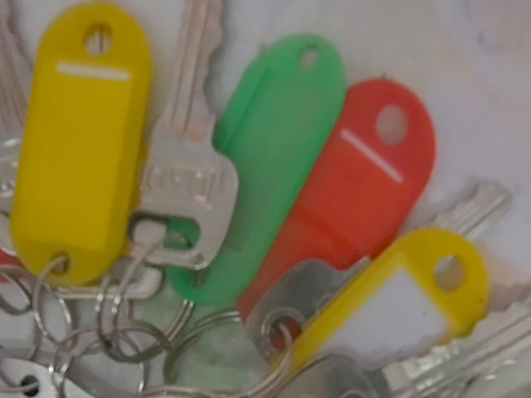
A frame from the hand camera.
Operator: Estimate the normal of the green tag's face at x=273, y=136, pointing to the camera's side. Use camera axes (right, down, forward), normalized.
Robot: x=-0.40, y=-0.41, z=-0.82
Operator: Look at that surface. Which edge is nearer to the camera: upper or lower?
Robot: the lower edge
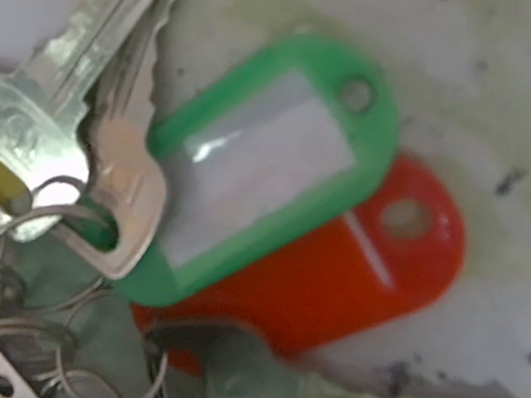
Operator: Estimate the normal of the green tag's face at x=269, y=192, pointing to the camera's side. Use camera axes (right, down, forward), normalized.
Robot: x=-0.25, y=0.16, z=-0.95
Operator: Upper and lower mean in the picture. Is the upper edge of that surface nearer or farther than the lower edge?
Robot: nearer
